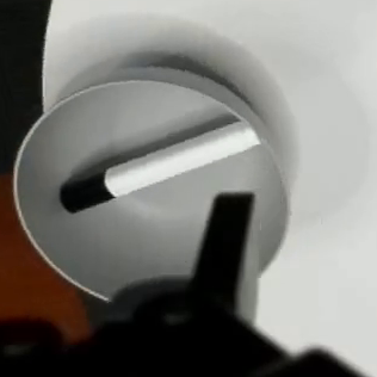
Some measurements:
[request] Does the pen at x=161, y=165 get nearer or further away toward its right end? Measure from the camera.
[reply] Nearer
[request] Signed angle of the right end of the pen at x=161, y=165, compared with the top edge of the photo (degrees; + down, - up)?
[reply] -20
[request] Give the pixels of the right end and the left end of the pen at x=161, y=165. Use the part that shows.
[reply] x=256, y=130 and x=61, y=203
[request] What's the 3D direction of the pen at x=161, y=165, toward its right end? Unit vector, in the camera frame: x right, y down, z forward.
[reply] x=0.88, y=-0.32, z=-0.36
